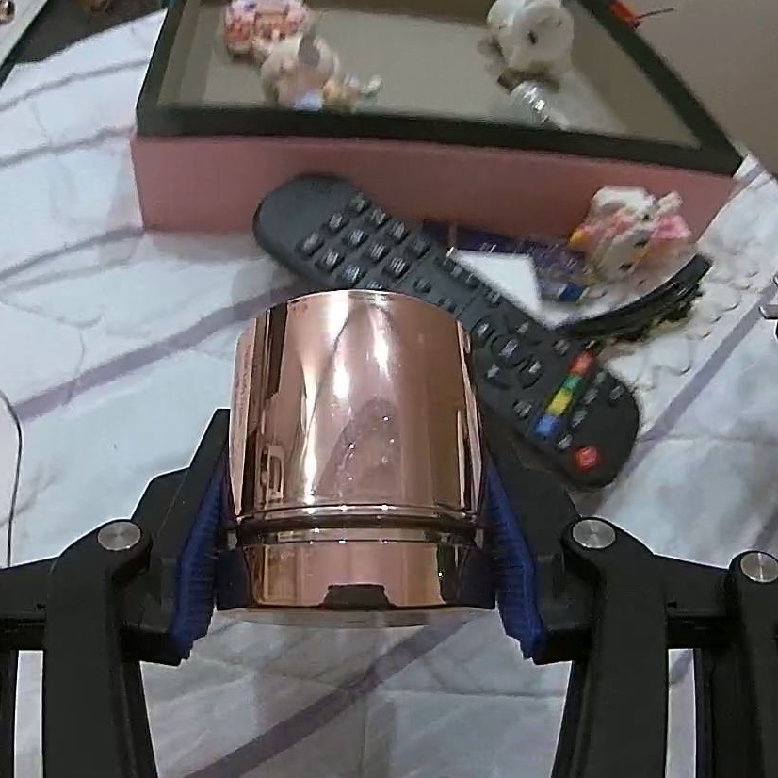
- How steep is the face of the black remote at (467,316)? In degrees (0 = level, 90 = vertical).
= 3 deg
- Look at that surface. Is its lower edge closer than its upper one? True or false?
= True
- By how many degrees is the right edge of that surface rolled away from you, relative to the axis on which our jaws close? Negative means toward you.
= 8
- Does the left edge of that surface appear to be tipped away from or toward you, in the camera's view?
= Toward
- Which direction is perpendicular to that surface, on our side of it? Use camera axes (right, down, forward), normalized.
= (0.20, -0.43, -0.88)
